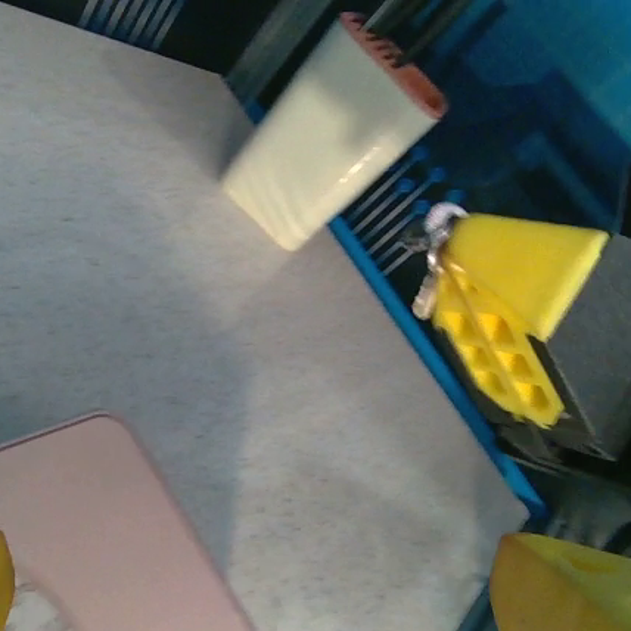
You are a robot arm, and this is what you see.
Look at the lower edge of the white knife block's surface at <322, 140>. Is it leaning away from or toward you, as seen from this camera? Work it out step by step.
Normal (right, down, forward): x=-0.29, y=0.45, z=-0.84
Result: Away
